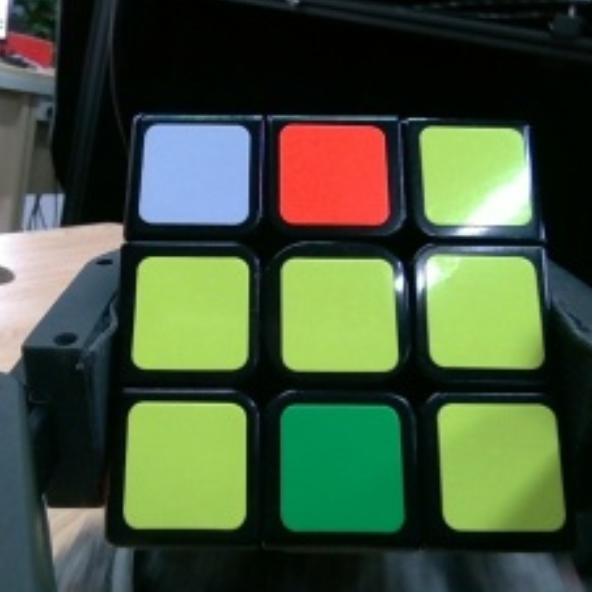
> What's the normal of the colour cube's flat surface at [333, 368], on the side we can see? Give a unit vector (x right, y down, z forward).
x=-0.02, y=-0.20, z=-0.98
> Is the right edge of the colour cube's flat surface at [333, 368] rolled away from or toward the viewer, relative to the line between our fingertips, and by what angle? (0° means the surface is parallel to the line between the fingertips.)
toward the viewer by 5°
